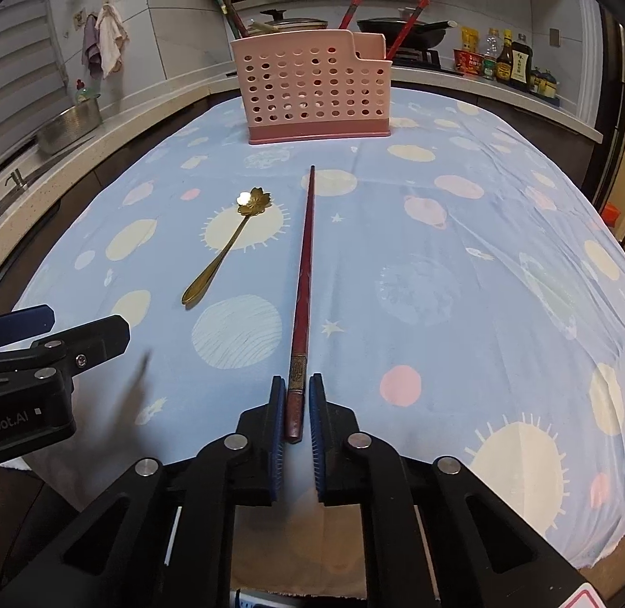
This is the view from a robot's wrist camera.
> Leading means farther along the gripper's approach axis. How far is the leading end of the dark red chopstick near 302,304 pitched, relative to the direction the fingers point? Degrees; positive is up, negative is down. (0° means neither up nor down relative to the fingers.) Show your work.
Ends: upper 312,165; lower 292,442
Axis, lower to upper (right, down, forward): x=0.04, y=-0.78, z=0.63
Fingers: x=-0.05, y=-0.22, z=0.97
Result: 38
